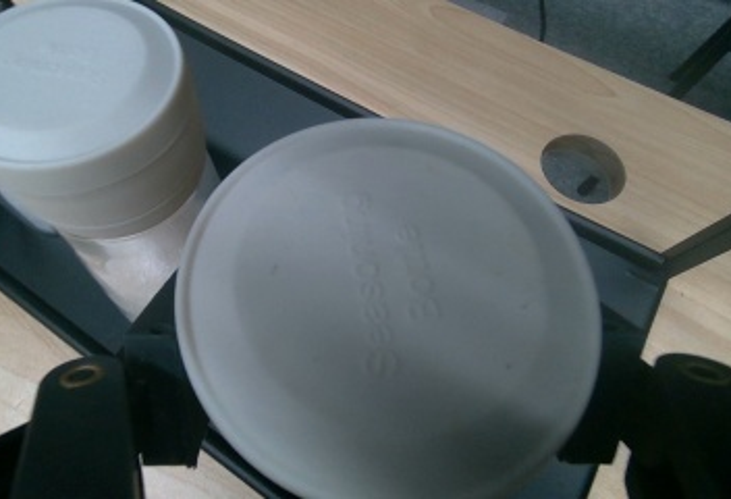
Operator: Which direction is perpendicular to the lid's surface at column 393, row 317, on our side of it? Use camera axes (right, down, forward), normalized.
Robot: [0.09, -0.45, -0.89]
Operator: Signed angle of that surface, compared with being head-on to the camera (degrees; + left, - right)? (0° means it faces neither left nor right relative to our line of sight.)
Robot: -9
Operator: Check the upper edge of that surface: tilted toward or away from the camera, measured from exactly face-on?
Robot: away from the camera
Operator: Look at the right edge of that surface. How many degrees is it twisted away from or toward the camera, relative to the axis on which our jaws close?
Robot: 1° toward the camera
